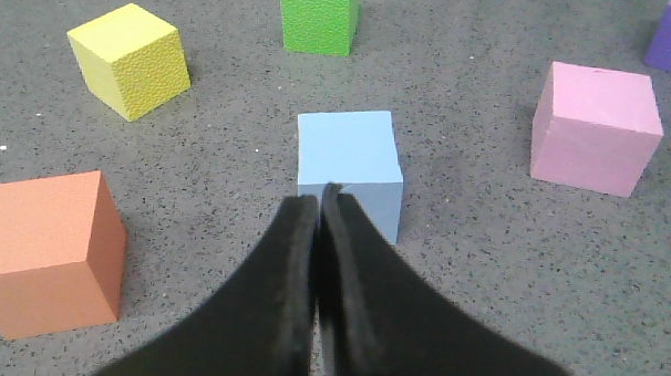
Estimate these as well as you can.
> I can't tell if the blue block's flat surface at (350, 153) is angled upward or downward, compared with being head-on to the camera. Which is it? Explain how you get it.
Normal (right, down, forward): [0.00, -0.64, -0.76]
Result: upward
